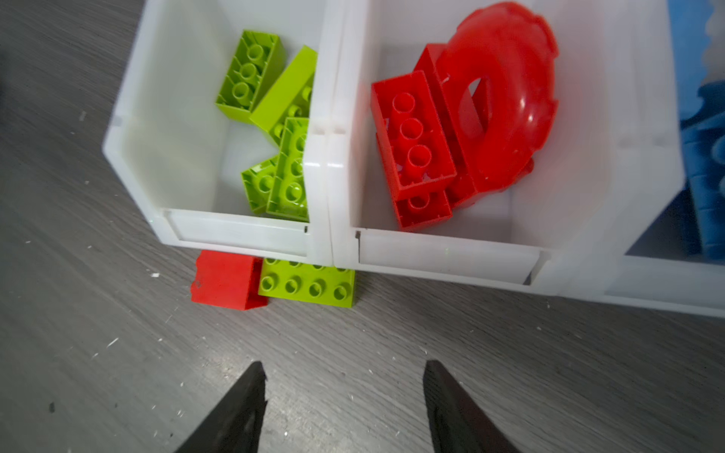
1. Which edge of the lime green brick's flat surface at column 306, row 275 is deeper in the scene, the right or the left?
left
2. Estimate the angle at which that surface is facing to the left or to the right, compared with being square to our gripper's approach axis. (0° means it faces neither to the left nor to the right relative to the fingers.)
left by 12 deg
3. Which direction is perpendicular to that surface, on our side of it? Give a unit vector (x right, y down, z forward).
[-0.10, -0.16, -0.98]
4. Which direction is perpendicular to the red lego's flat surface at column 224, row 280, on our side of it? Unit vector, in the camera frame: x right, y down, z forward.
[-0.08, -0.20, -0.98]
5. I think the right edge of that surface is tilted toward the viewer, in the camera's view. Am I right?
yes
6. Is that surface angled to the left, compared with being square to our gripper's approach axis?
yes
